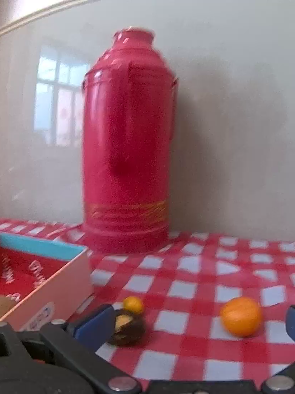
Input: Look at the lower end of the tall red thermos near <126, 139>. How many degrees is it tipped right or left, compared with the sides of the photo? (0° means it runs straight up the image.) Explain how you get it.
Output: Ends: lower <127, 254>; upper <135, 27>
Result: left by 2 degrees
